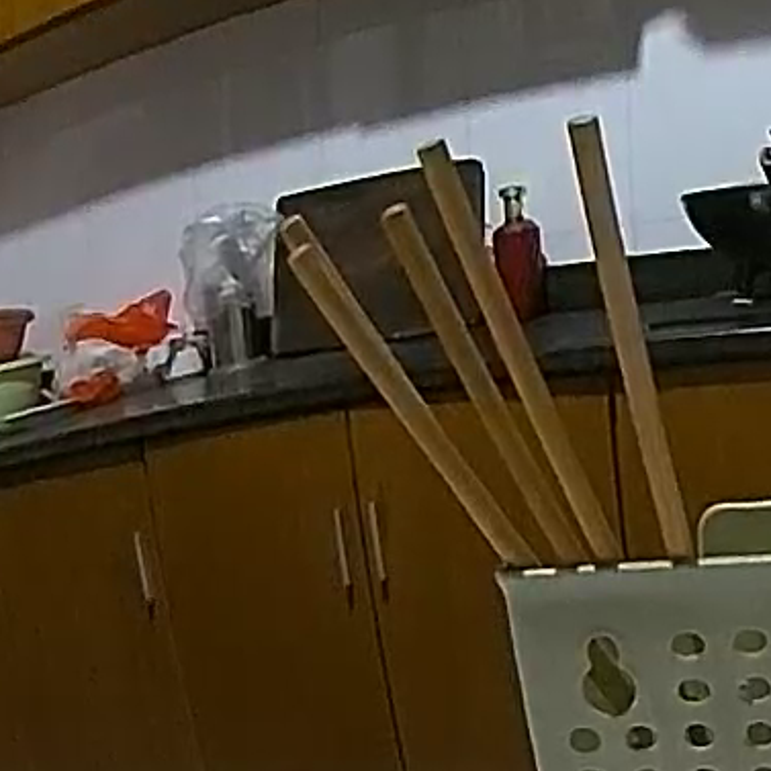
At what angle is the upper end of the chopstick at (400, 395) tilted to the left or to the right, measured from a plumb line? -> 28° to the left
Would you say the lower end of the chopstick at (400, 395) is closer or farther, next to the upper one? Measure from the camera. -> farther
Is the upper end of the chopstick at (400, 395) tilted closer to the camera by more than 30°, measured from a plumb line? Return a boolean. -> false
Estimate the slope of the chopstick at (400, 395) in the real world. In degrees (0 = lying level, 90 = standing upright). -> 60°
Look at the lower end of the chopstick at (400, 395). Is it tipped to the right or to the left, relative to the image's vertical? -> to the right
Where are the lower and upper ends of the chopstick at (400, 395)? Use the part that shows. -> (524, 566) and (283, 222)
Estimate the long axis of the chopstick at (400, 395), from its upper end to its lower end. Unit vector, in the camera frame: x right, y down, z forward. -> x=0.58, y=0.78, z=0.26
